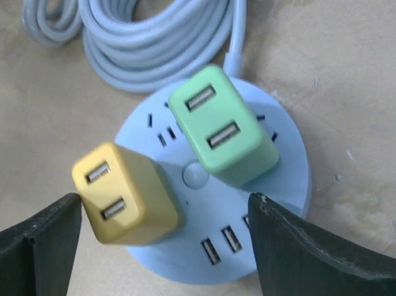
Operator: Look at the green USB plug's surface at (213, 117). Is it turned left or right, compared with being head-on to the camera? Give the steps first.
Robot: Normal (right, down, forward): x=-0.28, y=-0.23, z=-0.93
Result: left
